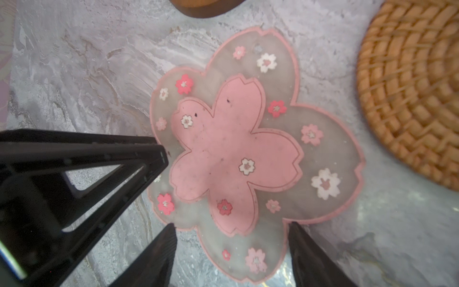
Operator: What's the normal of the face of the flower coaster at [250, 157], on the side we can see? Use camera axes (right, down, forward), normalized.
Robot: (-0.38, 0.02, -0.93)
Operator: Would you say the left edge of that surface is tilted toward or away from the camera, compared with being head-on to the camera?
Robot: Away from the camera
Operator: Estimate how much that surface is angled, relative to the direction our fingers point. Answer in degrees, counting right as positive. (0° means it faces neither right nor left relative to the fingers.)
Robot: -24
